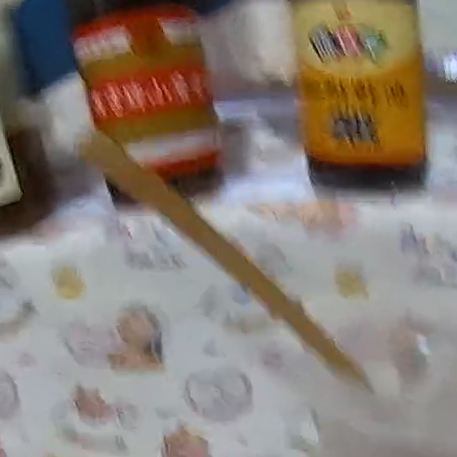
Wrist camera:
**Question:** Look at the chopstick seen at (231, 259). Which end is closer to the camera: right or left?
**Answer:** Left

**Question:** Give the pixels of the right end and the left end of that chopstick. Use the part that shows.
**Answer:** (368, 392) and (83, 139)

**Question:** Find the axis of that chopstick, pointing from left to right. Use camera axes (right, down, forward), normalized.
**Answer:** (0.65, 0.63, 0.42)

